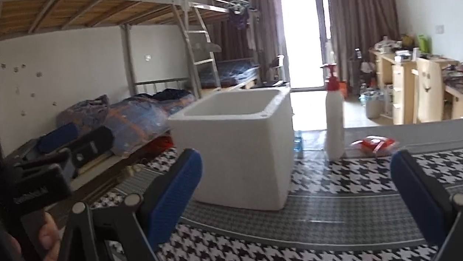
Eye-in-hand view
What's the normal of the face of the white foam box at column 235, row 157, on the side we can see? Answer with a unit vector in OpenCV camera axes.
(-0.39, 0.41, -0.83)
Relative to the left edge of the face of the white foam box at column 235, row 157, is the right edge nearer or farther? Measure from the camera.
nearer
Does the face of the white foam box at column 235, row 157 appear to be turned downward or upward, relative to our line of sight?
downward
